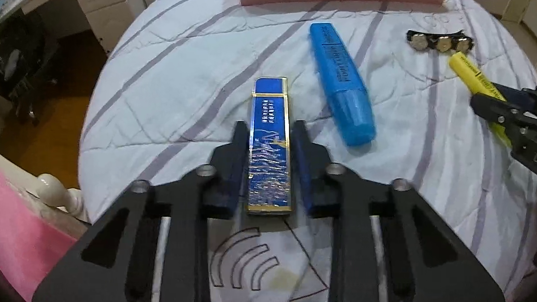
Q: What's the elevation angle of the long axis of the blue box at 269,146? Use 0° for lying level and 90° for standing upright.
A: 0°.
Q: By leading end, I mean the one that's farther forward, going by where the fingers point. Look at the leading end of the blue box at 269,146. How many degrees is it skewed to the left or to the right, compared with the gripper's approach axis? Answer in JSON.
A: {"direction": "none", "degrees": 0}
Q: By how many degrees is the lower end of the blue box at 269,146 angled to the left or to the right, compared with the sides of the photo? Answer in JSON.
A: {"direction": "right", "degrees": 1}
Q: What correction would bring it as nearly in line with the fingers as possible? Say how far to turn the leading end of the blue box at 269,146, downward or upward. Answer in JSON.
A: {"turn": "down", "degrees": 31}
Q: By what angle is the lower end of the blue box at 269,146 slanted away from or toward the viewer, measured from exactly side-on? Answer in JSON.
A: {"direction": "toward", "degrees": 27}
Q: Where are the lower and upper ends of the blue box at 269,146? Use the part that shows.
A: 270,215 and 268,77
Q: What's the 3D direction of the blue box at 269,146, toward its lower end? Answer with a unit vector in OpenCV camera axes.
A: [0.01, 0.92, -0.39]
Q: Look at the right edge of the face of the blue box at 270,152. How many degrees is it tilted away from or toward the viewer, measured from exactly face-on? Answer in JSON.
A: {"direction": "away", "degrees": 1}
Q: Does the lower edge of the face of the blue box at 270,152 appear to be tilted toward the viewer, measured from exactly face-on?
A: Yes.
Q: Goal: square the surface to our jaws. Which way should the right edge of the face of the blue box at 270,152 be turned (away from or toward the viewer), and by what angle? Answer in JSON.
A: {"turn": "away", "degrees": 1}
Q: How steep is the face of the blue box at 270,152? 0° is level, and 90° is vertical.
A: 2°.
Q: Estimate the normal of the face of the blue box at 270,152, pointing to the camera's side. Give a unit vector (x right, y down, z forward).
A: [0.00, -0.40, -0.92]
